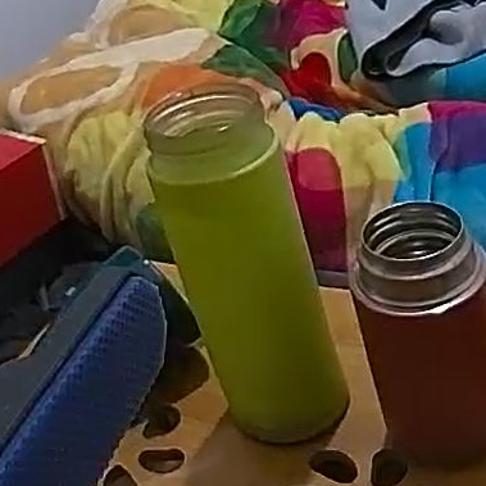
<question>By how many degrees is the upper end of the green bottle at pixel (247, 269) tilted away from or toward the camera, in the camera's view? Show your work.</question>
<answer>Ends: upper (204, 91); lower (299, 443)
Axis, lower to upper (right, down, forward): [-0.20, -0.83, -0.52]
Result: 35° toward</answer>
